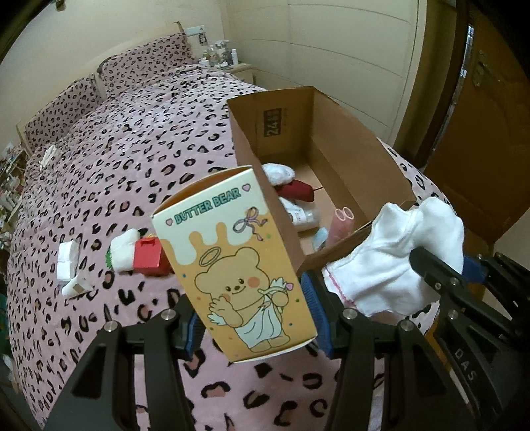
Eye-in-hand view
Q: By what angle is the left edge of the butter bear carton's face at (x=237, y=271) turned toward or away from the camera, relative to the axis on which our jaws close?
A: Toward the camera by 1°
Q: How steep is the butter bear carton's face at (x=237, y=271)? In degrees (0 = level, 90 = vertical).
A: 40°
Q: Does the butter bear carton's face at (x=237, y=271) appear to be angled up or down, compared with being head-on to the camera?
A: Down
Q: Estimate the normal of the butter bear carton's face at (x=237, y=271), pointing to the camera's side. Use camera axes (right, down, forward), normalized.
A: (0.06, 0.08, -1.00)
